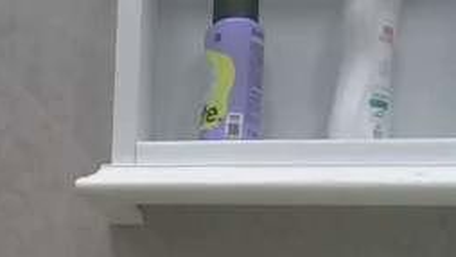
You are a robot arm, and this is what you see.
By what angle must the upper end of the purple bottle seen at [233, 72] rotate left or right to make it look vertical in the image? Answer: turn it 3 degrees left
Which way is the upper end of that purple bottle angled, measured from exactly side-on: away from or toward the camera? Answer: away
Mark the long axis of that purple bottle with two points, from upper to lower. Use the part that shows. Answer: [236, 0] and [230, 139]
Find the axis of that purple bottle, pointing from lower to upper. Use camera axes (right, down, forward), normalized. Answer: (0.01, -0.94, 0.33)
